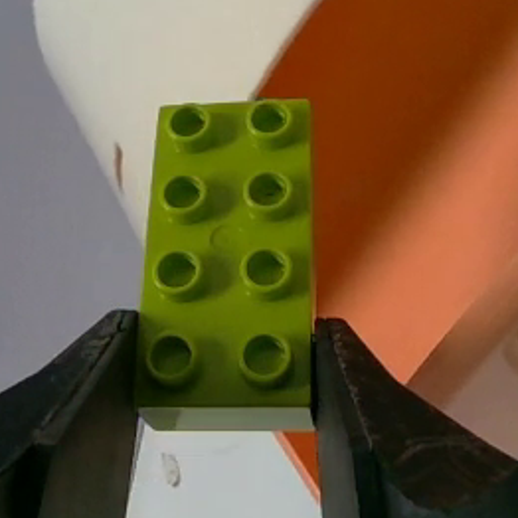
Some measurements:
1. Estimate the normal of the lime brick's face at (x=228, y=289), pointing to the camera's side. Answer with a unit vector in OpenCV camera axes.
x=-0.06, y=-0.44, z=-0.90
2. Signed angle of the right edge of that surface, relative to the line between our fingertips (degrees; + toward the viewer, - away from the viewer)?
3
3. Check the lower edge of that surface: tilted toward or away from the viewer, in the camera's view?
toward the viewer
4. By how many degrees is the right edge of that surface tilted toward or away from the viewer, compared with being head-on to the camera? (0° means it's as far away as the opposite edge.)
toward the viewer by 6°
